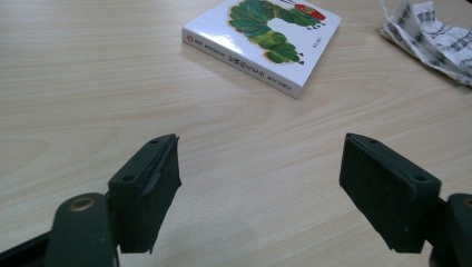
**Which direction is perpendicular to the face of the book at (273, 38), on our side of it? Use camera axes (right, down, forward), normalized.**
(0.20, -0.59, -0.78)

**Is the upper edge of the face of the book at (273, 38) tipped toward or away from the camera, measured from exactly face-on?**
away

